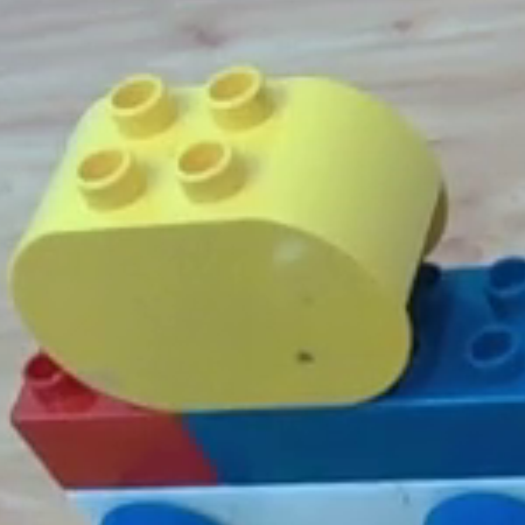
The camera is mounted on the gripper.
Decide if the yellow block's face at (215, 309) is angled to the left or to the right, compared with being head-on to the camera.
left
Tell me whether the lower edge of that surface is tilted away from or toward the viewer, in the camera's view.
away
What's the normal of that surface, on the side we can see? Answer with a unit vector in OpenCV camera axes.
x=-0.27, y=0.67, z=-0.70
